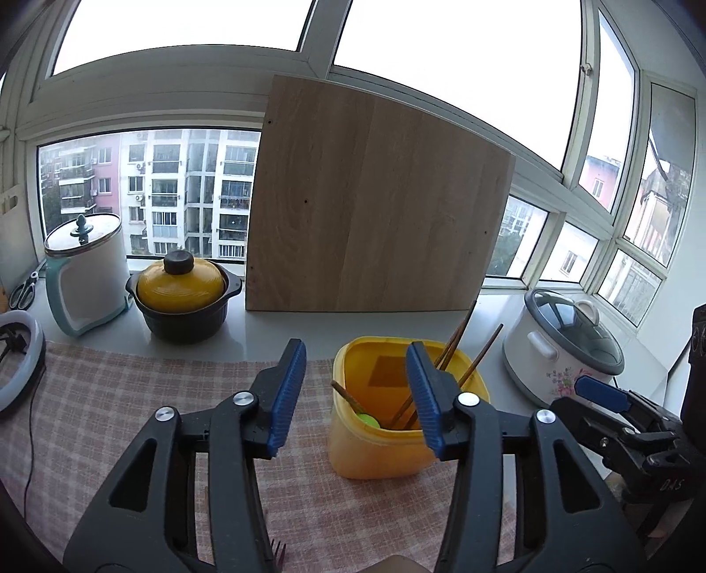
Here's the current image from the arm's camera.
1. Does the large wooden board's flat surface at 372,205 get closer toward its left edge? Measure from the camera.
Yes
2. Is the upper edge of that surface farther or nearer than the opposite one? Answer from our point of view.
Nearer
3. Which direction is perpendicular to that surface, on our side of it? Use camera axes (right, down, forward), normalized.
[0.31, 0.43, -0.85]
